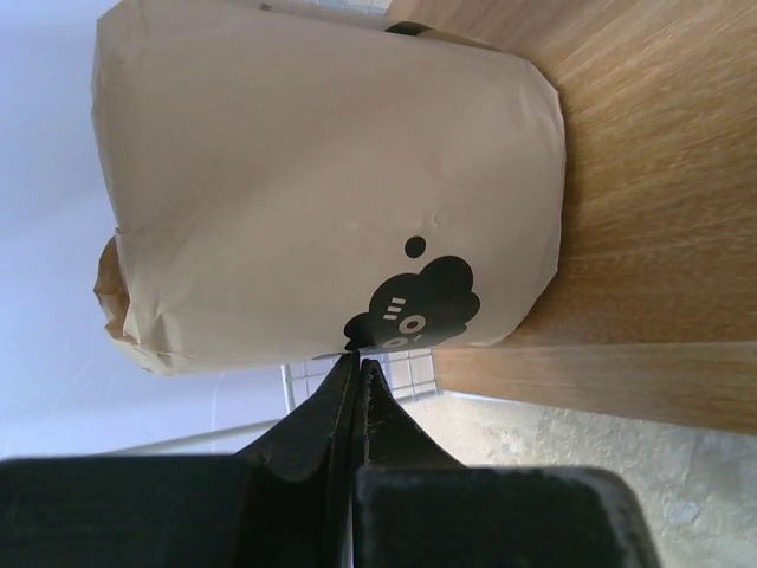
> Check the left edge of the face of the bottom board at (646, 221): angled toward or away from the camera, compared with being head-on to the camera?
away
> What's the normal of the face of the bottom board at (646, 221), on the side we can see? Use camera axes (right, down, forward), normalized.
x=-0.92, y=0.12, z=-0.37
